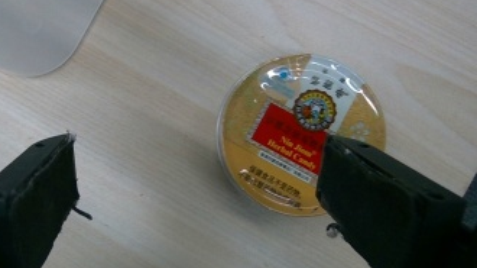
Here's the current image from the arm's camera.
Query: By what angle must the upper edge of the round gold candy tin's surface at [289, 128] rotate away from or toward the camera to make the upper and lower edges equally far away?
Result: Turn it toward the camera by 2 deg
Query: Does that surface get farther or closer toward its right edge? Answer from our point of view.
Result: Farther
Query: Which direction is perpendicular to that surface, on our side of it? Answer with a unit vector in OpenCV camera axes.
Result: [0.18, -0.02, -0.98]
